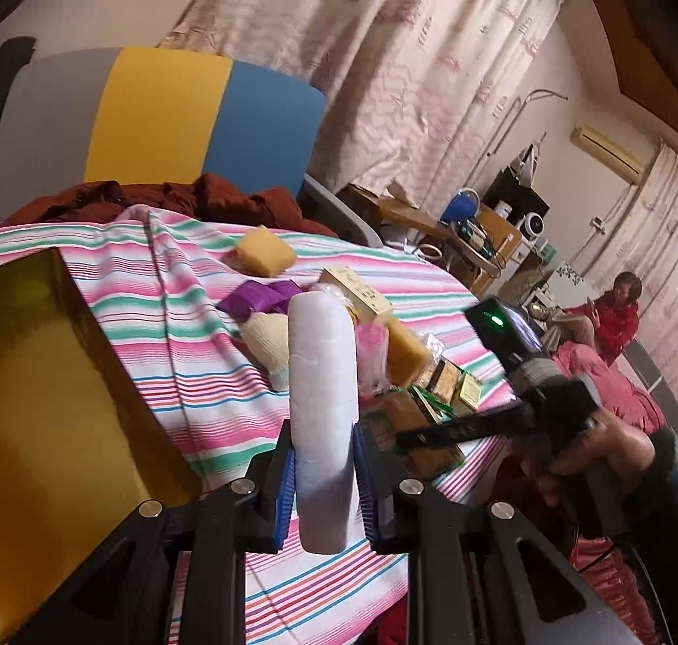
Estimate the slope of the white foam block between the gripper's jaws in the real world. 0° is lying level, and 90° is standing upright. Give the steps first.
Ends: upper column 319, row 291; lower column 326, row 555
Axis, lower to upper (right, down, forward): (-0.03, -0.98, 0.17)
Up: (0.41, -0.72, -0.56)
Result: 37°
